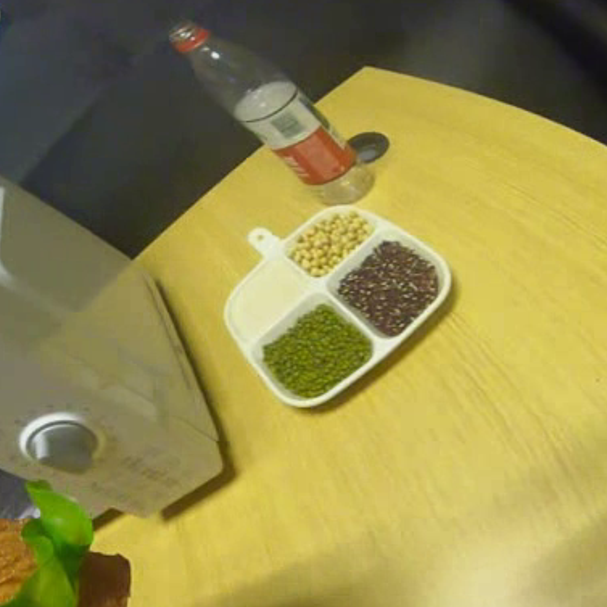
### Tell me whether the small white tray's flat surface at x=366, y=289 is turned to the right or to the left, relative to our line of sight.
Left

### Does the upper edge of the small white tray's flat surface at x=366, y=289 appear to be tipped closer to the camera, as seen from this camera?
No

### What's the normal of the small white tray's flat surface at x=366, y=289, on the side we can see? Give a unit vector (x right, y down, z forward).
[-0.46, -0.51, -0.73]

